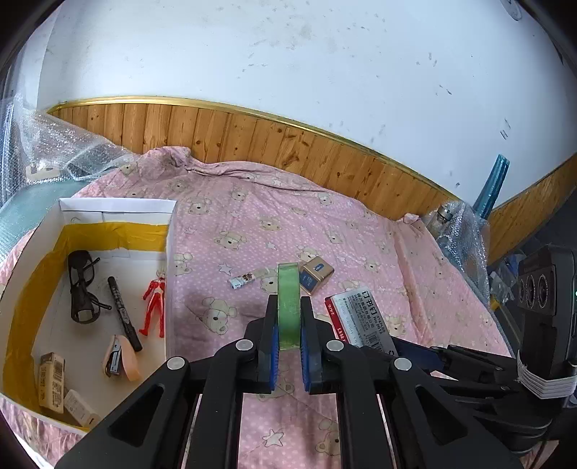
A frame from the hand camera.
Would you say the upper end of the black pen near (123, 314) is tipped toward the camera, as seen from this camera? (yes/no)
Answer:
No
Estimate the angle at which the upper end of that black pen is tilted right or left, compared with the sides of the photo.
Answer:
Left by 21 degrees
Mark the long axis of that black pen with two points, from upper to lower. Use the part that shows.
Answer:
(110, 276) and (139, 351)
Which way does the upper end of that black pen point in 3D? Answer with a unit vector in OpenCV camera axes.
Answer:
x=-0.68, y=-0.59, z=0.44
